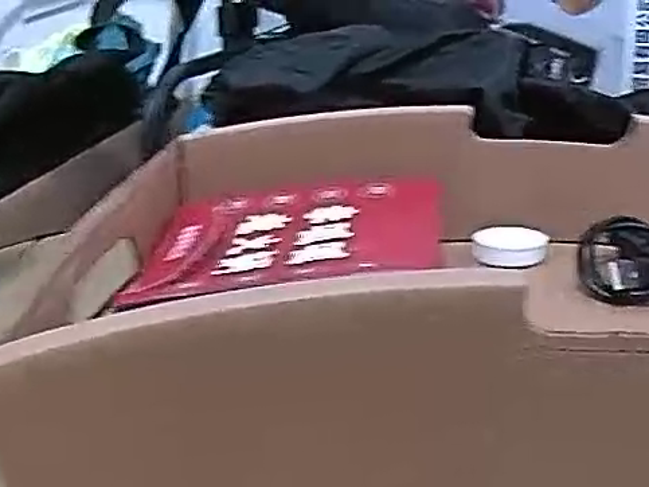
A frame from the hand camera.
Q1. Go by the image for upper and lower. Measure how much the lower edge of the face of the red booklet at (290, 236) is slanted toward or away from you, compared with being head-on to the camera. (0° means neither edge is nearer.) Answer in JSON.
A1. {"direction": "toward", "degrees": 69}

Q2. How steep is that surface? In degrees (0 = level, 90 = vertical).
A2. 2 deg

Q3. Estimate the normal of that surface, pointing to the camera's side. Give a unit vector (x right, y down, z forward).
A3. x=-0.06, y=-0.93, z=-0.36

